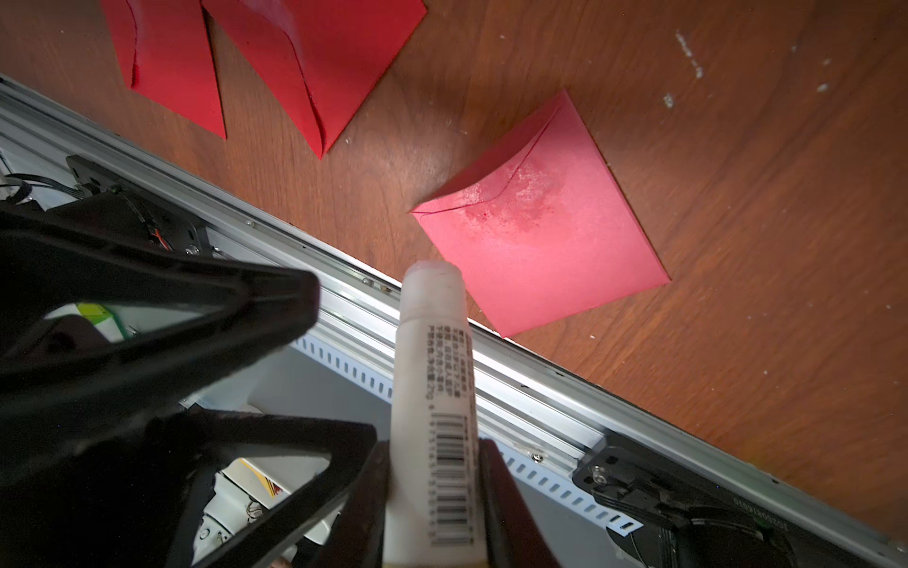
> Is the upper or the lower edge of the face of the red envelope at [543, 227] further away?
Lower.
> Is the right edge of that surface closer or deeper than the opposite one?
Closer.
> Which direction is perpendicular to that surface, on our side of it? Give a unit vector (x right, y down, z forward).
(-0.36, 0.55, -0.76)
